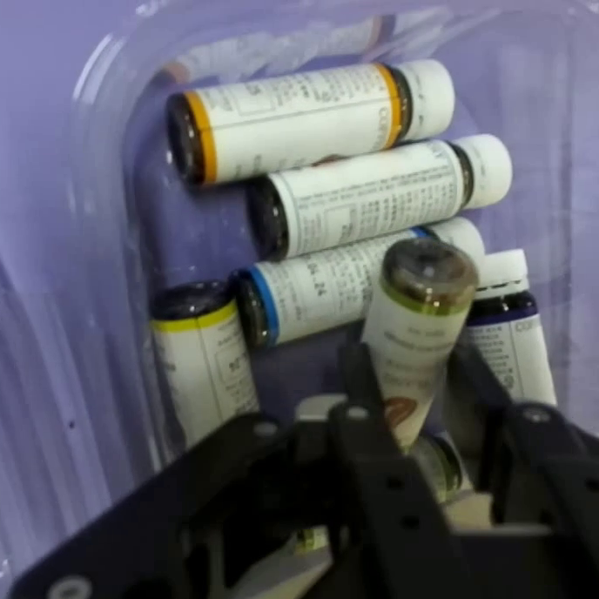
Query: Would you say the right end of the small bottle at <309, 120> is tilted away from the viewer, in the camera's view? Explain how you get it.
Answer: Ends: right <454, 94>; left <169, 144>
Axis, left to right (right, down, forward): [0.91, -0.25, 0.32]
Result: Yes.
